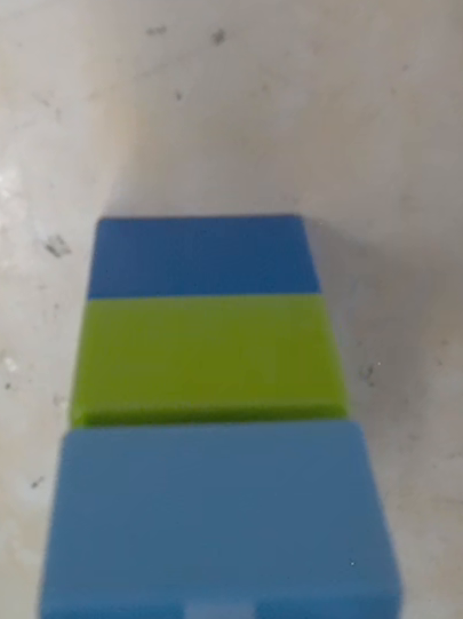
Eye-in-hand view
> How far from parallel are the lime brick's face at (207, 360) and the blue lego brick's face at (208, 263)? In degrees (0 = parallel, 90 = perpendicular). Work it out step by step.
Normal (right, down, forward): [0.02, -0.74, -0.67]
Other normal: [0.01, -0.82, -0.57]
Result: 8°
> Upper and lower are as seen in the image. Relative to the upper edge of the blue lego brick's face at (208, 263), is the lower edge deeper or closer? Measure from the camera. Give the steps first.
Normal (right, down, forward): [0.01, -0.82, -0.57]
Result: Closer
